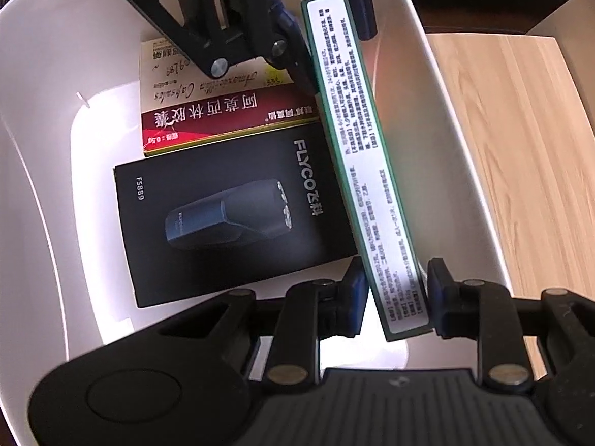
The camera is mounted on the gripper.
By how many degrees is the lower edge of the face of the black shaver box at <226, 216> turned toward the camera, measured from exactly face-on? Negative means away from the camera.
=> 8
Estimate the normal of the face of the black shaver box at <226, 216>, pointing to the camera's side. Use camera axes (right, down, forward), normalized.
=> (0.09, -0.12, -0.99)
